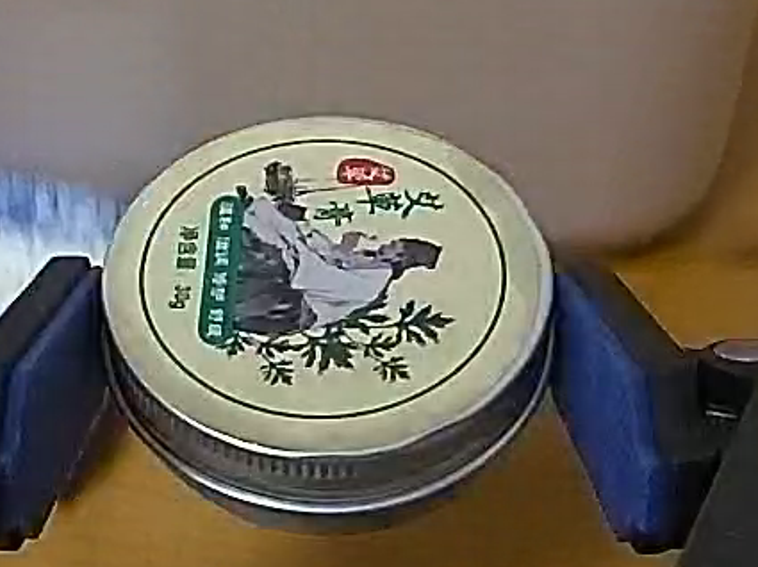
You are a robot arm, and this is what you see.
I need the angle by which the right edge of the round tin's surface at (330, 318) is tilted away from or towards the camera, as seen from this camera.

Towards by 1°

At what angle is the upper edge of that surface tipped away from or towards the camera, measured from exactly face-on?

Away by 37°

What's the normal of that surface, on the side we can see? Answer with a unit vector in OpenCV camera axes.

[0.01, -0.62, -0.78]

